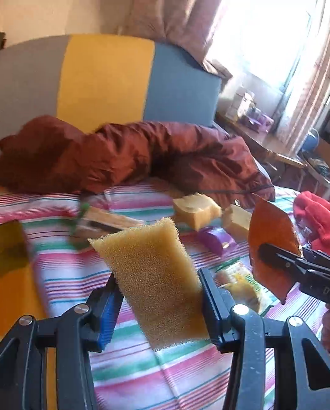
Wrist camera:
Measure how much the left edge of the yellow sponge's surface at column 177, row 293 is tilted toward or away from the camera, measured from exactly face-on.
6° toward the camera

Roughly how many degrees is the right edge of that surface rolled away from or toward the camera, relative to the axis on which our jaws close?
0°

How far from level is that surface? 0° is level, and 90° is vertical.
43°

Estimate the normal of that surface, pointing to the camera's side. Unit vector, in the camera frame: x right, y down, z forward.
(0.04, -0.11, -0.99)

